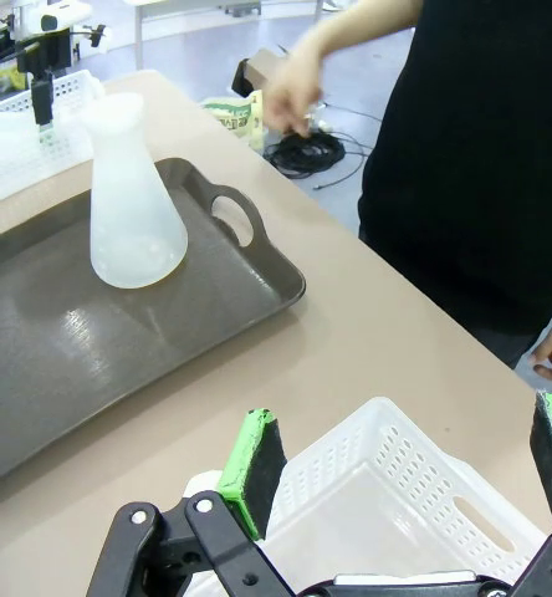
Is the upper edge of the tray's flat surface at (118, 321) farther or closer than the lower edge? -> farther
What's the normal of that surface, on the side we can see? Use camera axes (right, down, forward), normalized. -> x=-0.02, y=-0.65, z=-0.76
